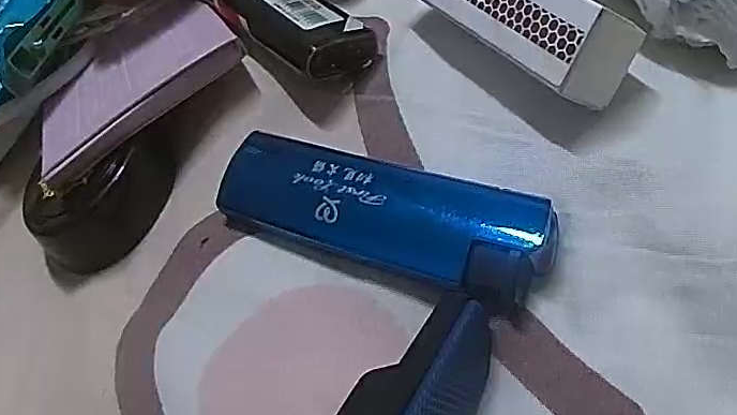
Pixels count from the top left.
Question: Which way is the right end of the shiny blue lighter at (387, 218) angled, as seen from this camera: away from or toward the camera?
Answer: Toward the camera

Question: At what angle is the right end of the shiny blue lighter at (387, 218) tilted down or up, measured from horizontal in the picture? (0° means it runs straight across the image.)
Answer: 18 deg down

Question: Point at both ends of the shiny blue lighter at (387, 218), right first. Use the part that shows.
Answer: (552, 267) and (226, 162)

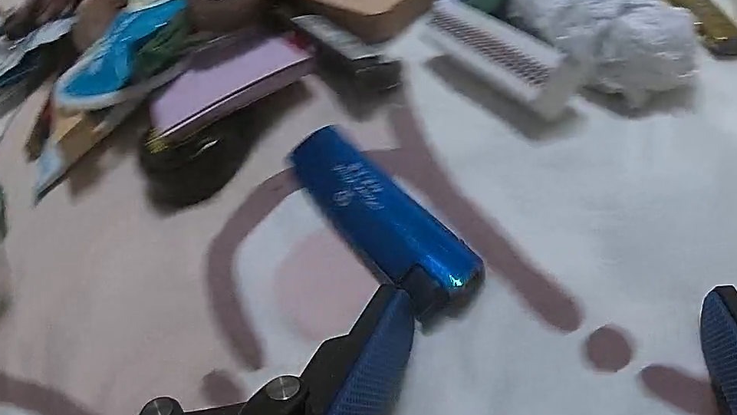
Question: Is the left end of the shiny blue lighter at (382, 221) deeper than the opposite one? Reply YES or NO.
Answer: YES

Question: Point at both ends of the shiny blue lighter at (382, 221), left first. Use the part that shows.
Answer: (304, 138) and (465, 299)

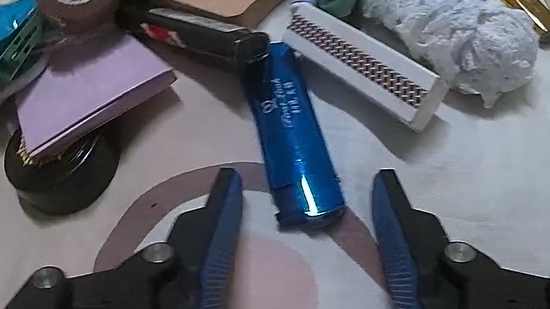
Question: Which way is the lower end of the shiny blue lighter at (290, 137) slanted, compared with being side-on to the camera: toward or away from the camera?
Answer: Toward the camera

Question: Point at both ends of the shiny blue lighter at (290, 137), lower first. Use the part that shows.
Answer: (317, 229) and (264, 45)

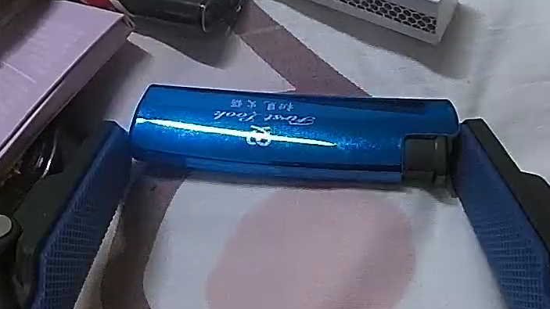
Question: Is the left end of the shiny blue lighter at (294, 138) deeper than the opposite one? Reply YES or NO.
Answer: YES

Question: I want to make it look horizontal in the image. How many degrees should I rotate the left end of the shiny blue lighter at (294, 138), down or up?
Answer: Turn it 5 deg down

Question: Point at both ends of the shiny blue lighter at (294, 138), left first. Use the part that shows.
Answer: (129, 118) and (460, 146)

